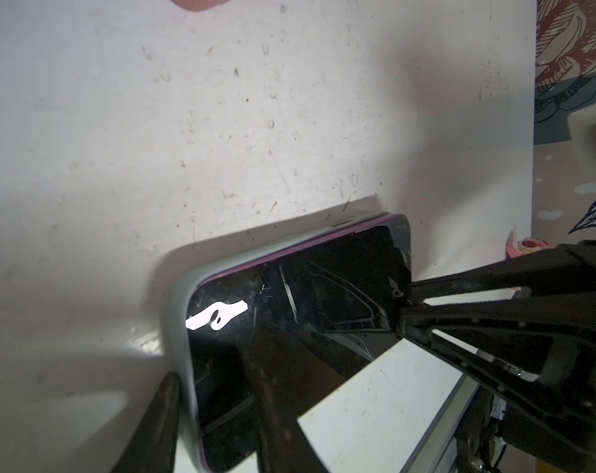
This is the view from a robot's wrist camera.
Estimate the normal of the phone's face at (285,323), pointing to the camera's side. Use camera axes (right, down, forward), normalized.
[0.73, 0.11, -0.67]

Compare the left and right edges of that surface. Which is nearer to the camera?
left

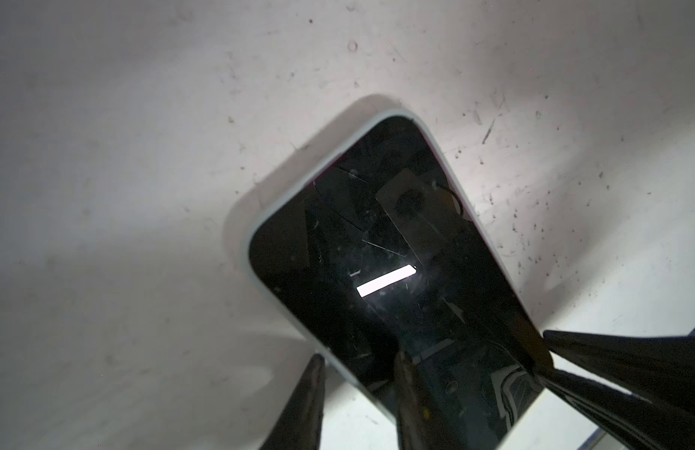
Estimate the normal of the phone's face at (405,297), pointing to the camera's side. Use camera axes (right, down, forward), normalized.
[0.28, 0.15, -0.95]

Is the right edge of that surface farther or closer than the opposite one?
farther

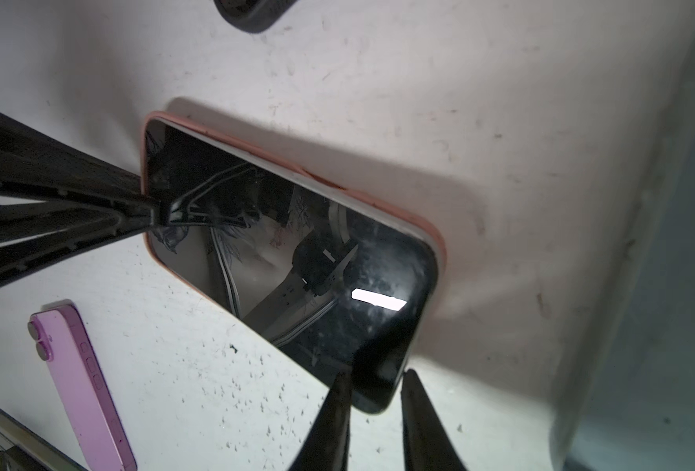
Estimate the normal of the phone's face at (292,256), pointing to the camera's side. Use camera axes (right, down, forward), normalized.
[-0.49, 0.24, -0.84]

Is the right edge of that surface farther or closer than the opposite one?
closer

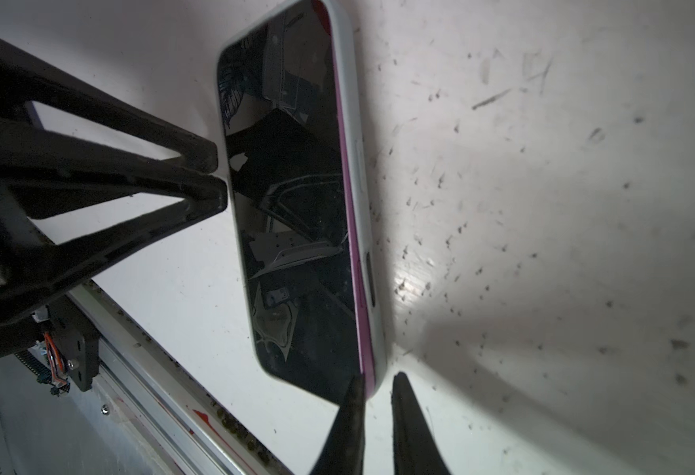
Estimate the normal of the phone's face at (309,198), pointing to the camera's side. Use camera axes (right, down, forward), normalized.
[-0.57, 0.16, -0.81]

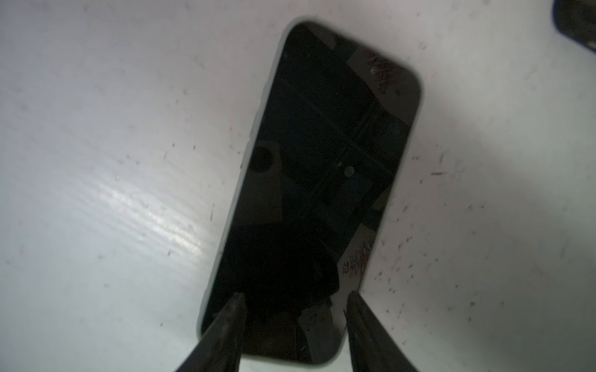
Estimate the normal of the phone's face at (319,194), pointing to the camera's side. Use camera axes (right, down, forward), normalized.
[0.20, 0.15, -0.97]

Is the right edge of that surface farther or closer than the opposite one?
farther

